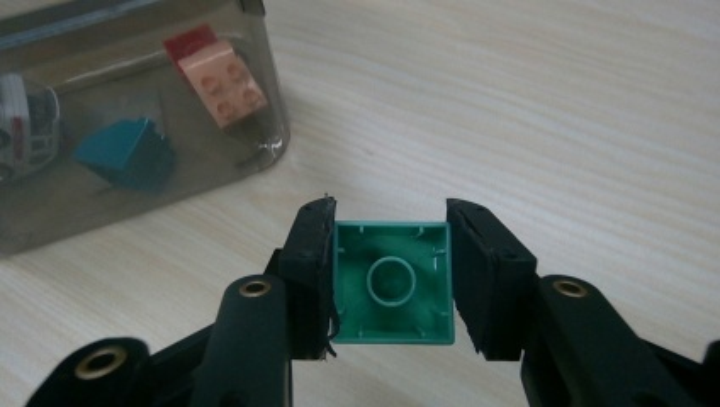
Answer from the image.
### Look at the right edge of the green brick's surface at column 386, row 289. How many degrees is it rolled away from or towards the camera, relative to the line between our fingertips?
4° towards the camera

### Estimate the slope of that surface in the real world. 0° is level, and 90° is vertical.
10°

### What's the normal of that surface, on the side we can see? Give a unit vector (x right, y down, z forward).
x=-0.07, y=-0.24, z=-0.97

